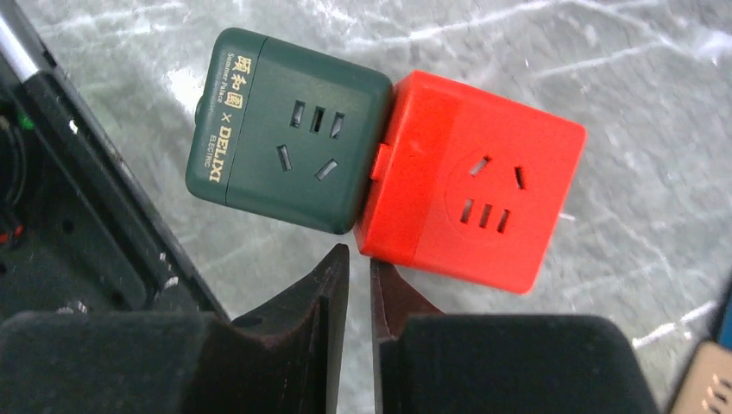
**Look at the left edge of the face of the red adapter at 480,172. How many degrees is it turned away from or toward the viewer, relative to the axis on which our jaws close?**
5° toward.

